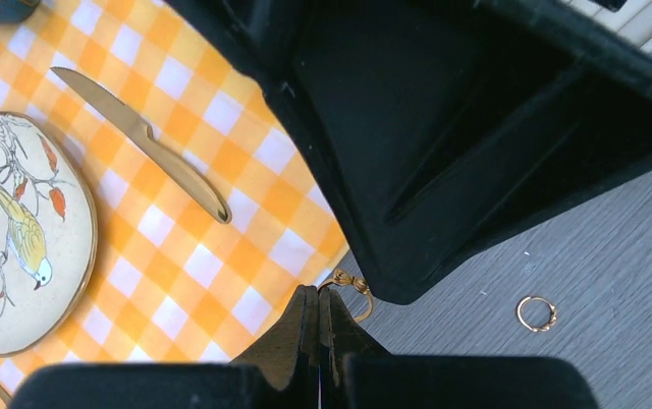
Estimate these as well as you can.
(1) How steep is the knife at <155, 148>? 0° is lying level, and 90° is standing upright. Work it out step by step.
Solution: Ends: left <59, 61>; right <232, 218>
Axis, right to left (right, down, forward): x=-0.74, y=-0.61, z=0.28
Up: x=-0.26, y=-0.10, z=-0.96
Result: 1°
